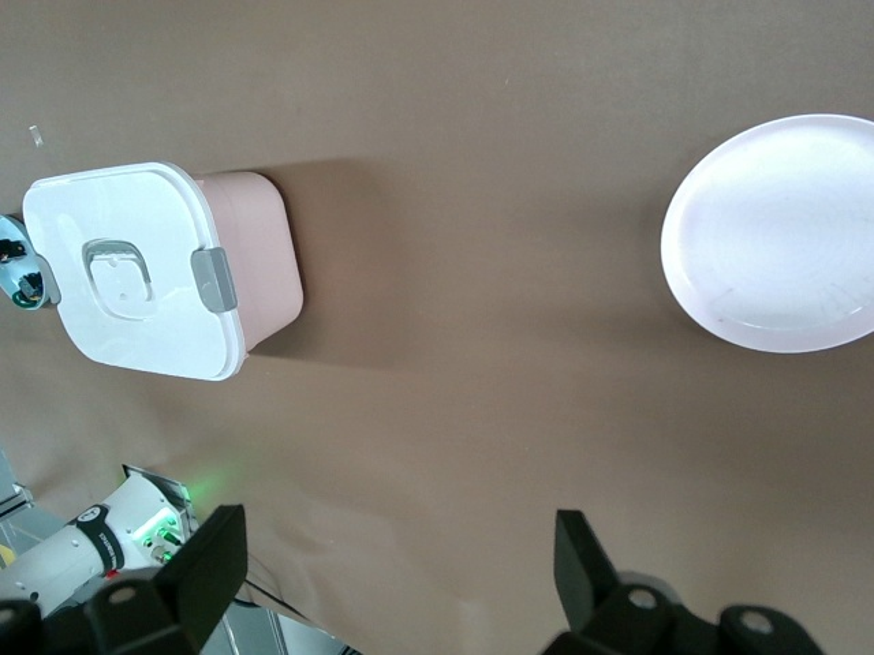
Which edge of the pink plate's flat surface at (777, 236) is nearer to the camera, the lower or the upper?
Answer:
the upper edge
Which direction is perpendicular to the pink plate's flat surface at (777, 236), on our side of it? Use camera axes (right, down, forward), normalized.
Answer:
[-0.47, 0.34, -0.82]
